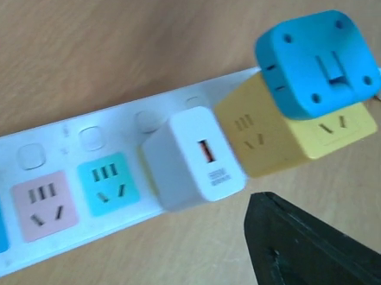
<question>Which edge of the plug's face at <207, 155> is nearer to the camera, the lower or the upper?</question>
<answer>The lower edge.</answer>
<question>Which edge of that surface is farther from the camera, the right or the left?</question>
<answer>The right edge.</answer>
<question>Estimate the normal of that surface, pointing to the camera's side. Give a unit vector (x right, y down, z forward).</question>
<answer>[0.42, -0.32, -0.85]</answer>
